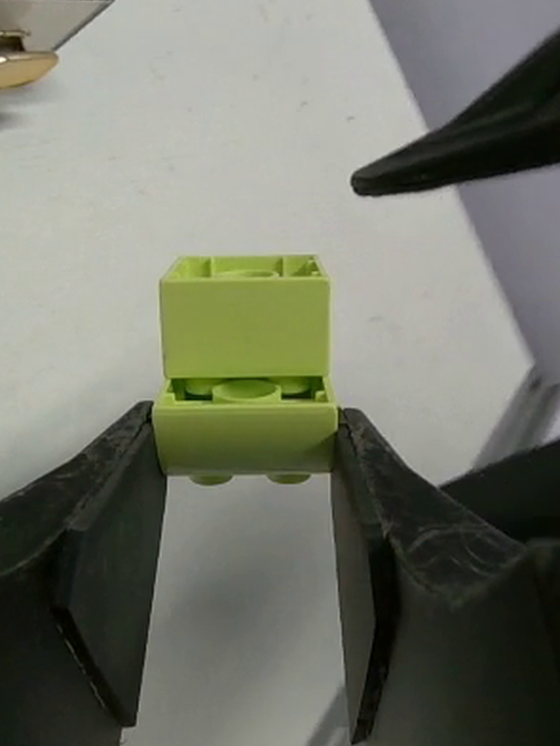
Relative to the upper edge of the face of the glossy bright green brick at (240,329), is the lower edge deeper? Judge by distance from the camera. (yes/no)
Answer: Yes
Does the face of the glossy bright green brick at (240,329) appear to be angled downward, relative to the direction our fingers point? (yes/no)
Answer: No
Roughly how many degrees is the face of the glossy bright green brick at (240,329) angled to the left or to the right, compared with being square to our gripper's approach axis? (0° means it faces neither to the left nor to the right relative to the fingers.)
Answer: 4 deg right
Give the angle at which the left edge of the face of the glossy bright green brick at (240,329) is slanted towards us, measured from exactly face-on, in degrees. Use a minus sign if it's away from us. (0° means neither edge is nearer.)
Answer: 0
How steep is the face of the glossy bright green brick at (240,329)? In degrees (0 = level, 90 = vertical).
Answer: 54 deg
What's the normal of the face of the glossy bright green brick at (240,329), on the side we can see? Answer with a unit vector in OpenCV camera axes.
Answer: [0.05, 0.23, -0.97]
